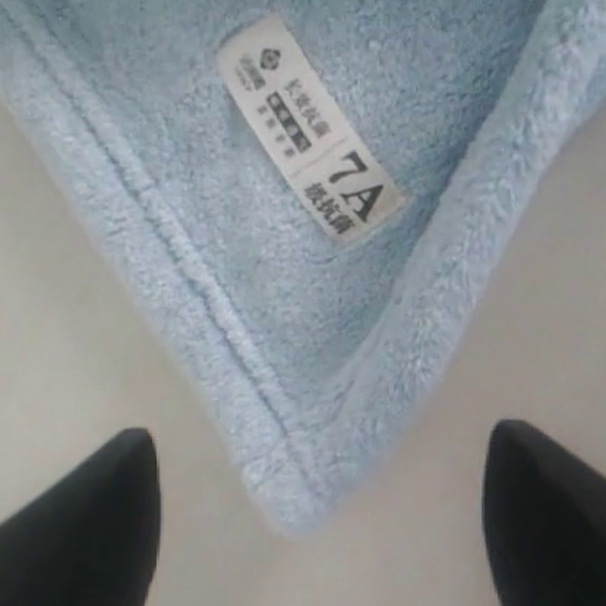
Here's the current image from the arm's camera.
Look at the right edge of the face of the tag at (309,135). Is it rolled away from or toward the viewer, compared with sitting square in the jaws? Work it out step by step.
Normal (right, down, forward): (-0.20, 0.02, -0.98)
Line between the fingertips: (1.00, 0.00, -0.02)
Result: toward
